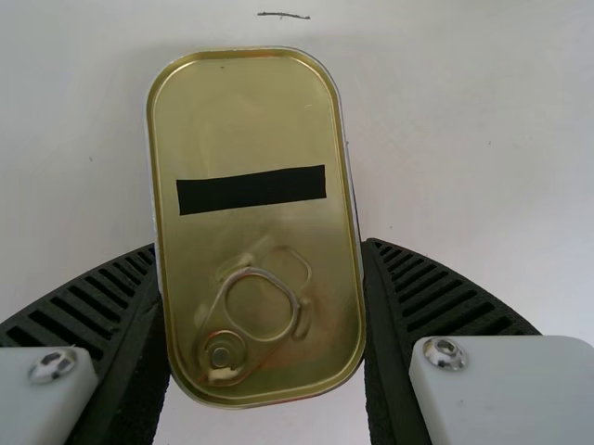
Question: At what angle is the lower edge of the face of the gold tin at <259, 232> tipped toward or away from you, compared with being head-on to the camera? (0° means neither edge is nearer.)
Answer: 3 degrees toward me

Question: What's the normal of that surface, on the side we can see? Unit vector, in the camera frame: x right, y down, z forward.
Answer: (0.15, -0.07, -0.99)

